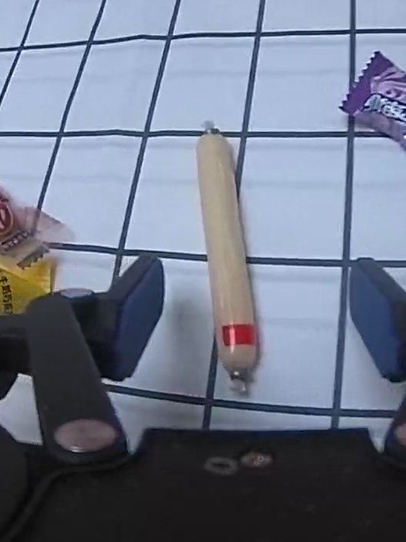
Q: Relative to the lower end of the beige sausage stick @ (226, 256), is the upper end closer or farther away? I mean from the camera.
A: Farther away
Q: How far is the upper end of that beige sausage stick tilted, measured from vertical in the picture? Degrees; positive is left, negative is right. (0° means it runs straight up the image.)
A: 7
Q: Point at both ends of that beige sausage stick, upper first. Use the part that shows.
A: (211, 121) and (243, 391)
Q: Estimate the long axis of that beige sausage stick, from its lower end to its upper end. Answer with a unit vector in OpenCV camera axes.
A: x=-0.09, y=-0.94, z=0.33
